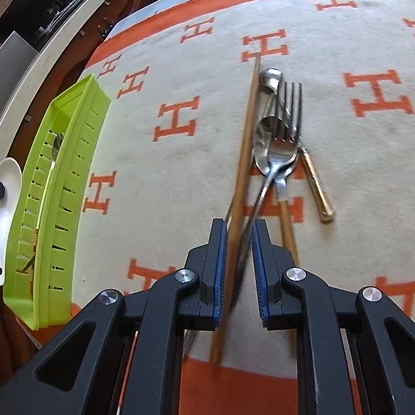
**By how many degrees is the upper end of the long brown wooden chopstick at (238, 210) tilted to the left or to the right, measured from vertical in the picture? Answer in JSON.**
{"direction": "right", "degrees": 8}

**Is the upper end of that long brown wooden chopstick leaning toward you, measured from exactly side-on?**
No.

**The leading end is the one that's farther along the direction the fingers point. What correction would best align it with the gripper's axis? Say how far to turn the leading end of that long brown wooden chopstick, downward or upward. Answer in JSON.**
{"turn": "down", "degrees": 53}

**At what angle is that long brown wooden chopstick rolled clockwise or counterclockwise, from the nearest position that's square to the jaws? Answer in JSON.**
{"direction": "CW", "degrees": 9}

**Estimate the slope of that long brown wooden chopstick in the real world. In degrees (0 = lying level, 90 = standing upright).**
1 degree.

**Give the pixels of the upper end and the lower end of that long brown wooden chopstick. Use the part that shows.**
(258, 55) and (216, 364)

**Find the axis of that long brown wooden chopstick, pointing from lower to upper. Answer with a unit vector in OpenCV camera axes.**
x=0.17, y=-0.96, z=0.21

